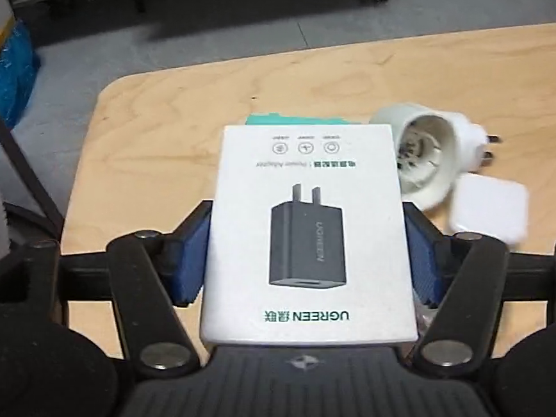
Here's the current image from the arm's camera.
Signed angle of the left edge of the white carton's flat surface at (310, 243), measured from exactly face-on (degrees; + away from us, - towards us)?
1
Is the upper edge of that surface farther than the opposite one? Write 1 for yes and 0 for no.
1
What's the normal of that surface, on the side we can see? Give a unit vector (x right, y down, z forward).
(-0.07, -0.54, -0.84)
